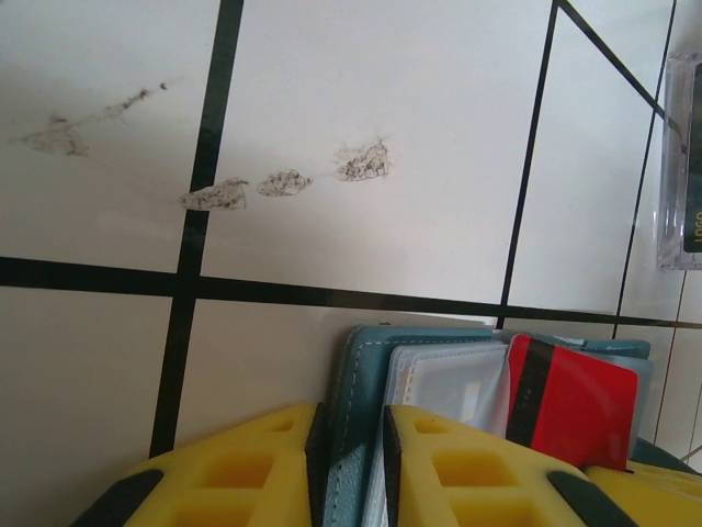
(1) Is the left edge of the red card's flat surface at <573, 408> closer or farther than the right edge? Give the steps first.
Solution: Normal (right, down, forward): x=0.14, y=0.07, z=-0.99
Result: Closer.
